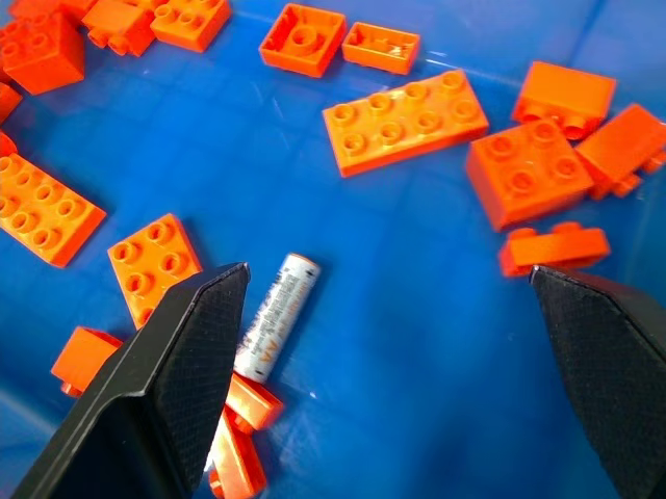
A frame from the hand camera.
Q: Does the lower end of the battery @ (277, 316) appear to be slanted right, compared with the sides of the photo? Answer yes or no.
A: No.
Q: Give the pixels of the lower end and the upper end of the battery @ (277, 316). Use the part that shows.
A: (246, 377) and (306, 258)
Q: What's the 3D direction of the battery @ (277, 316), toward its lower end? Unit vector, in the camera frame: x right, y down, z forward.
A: (-0.43, 0.87, -0.23)
